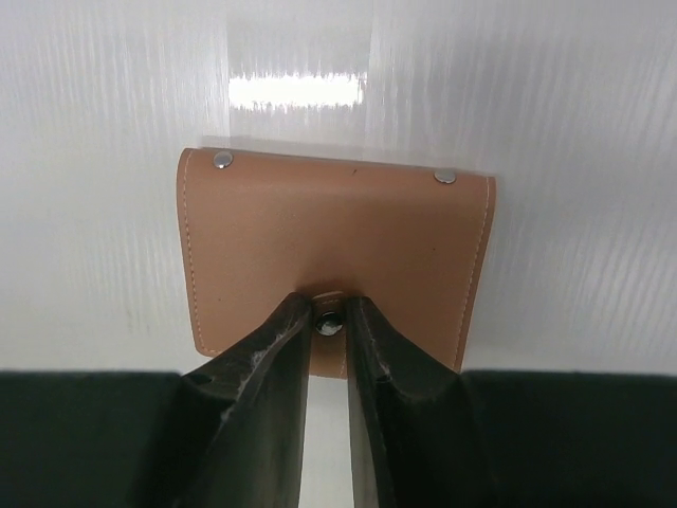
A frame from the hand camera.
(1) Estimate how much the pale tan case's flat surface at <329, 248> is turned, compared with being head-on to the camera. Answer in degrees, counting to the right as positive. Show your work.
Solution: Normal (right, down, forward): [-0.07, 0.34, -0.94]
Result: -6
